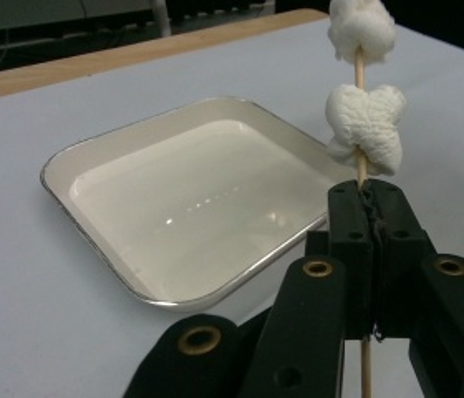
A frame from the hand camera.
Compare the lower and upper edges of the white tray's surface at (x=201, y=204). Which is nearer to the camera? lower
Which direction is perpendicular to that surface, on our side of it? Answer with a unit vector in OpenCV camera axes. x=-0.07, y=-0.72, z=-0.69
